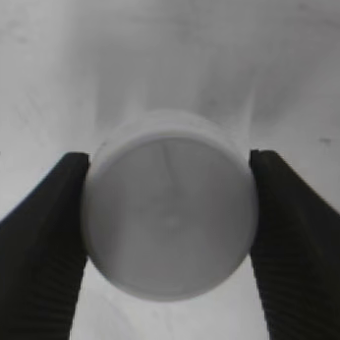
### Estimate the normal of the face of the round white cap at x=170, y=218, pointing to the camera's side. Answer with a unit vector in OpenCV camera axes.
x=-0.03, y=0.31, z=-0.95

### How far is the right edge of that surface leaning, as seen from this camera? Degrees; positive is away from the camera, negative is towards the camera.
-2

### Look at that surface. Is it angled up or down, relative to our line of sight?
Down.

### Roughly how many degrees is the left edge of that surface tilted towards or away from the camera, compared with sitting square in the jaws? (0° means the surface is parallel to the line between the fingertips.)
3 degrees away from the camera.

